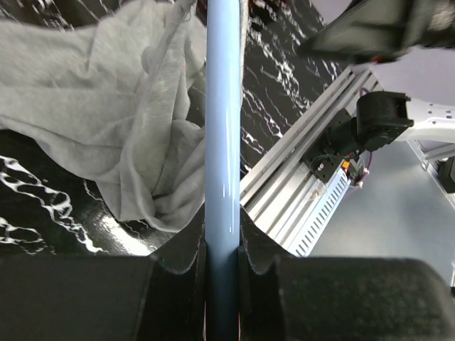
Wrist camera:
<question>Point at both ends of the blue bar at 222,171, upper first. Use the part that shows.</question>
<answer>223,0 and 221,340</answer>
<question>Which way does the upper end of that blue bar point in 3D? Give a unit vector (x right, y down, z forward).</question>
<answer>(0.00, -0.99, 0.10)</answer>
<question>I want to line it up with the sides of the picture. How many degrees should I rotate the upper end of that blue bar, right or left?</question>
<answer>0°</answer>
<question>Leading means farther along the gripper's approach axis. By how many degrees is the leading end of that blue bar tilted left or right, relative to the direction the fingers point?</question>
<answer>left by 1°</answer>
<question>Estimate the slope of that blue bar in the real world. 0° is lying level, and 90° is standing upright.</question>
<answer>11°</answer>
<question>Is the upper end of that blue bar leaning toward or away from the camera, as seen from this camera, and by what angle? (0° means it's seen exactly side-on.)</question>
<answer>away by 8°</answer>
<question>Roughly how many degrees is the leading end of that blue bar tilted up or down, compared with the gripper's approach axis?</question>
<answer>up by 35°</answer>
